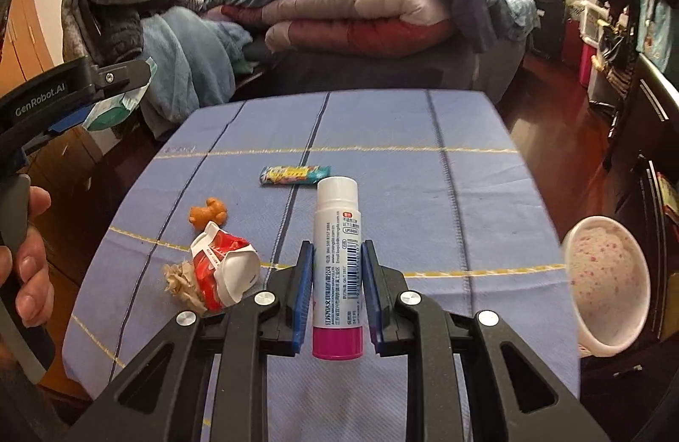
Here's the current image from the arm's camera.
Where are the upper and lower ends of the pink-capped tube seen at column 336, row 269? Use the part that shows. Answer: column 337, row 176 and column 336, row 359
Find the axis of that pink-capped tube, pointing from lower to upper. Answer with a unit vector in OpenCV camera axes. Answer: (0.00, -0.98, 0.22)
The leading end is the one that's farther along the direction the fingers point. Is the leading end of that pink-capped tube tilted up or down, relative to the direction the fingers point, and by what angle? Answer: Up by 54 degrees.
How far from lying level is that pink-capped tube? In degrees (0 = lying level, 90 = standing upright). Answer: 22 degrees.
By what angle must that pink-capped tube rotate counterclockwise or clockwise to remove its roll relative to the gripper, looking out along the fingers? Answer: 0 degrees.
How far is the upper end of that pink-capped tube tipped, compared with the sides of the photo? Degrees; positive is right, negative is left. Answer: 0
